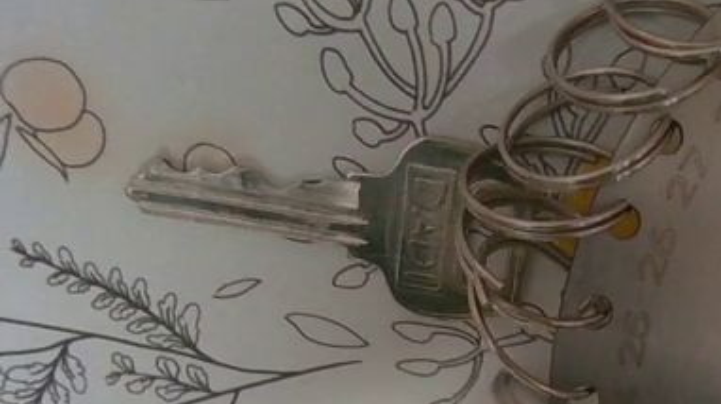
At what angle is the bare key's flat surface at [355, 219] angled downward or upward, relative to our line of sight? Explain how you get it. Normal (right, down, forward): x=-0.17, y=0.04, z=-0.98
Result: 3 degrees downward
